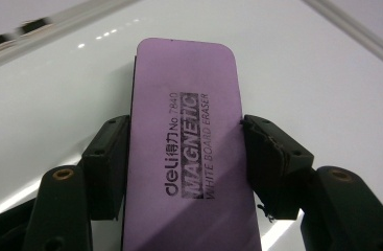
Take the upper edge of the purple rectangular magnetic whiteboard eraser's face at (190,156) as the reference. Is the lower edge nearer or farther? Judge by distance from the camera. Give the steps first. Normal (right, down, forward): (0.22, -0.41, -0.89)
Result: Nearer
